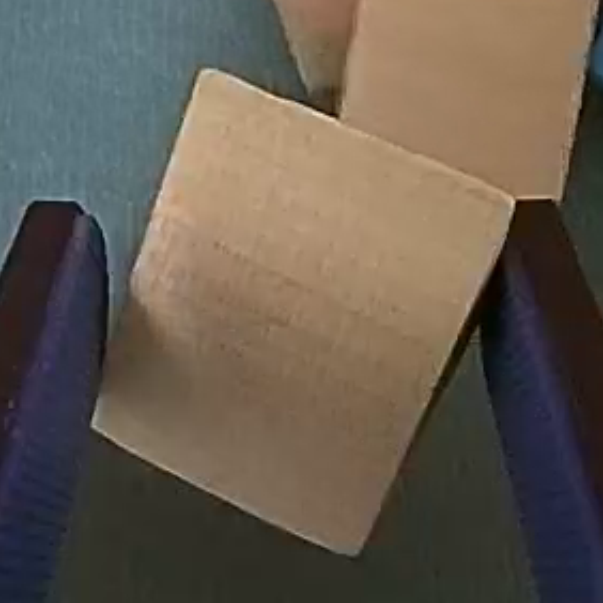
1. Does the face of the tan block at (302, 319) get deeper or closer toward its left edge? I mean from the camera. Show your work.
Normal (right, down, forward): [-0.32, 0.26, -0.91]
Result: deeper
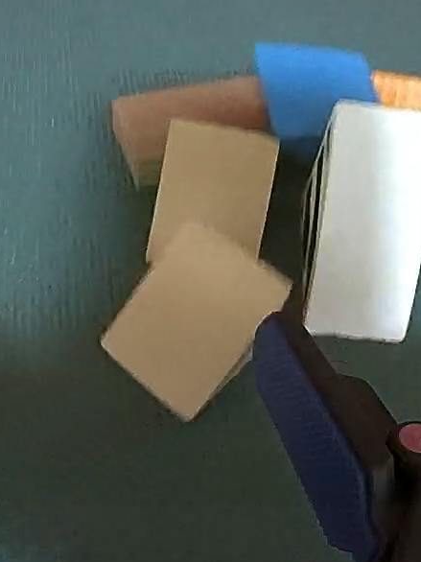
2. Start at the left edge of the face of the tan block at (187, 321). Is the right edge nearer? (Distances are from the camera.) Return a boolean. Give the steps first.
Normal (right, down, forward): [-0.34, 0.01, -0.94]
Result: true
